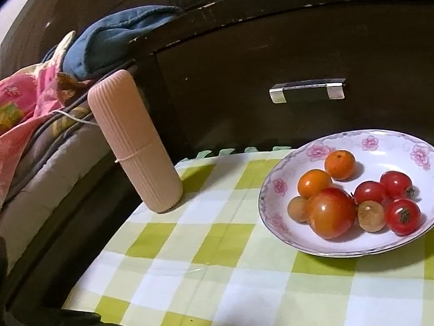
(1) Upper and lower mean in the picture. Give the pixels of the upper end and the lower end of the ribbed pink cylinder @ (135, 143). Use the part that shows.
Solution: (103, 79) and (172, 207)
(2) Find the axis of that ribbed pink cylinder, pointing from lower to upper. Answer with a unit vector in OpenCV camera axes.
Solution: x=-0.39, y=-0.81, z=-0.44
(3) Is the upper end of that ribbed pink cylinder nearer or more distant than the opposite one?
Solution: Nearer
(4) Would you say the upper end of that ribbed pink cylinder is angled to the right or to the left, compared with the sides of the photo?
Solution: Left
